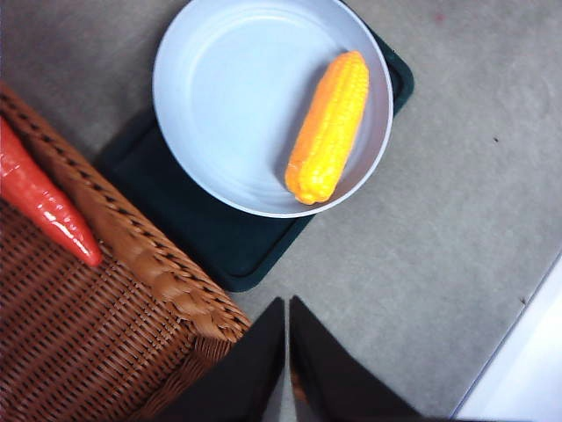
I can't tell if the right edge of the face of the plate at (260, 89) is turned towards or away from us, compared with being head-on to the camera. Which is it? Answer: away from us
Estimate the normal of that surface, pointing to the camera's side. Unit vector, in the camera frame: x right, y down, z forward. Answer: [0.21, -0.07, -0.98]
